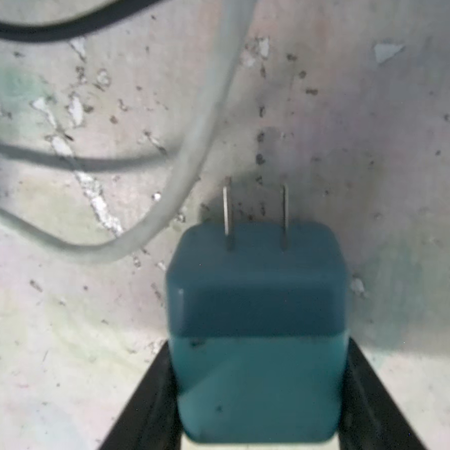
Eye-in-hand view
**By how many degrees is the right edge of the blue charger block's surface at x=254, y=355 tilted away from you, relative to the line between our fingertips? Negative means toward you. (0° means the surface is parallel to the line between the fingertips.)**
-1

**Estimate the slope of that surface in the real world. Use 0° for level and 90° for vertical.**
6 degrees

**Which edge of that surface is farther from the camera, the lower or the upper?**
lower

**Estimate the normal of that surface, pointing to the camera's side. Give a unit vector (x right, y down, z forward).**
(-0.09, 0.38, -0.92)

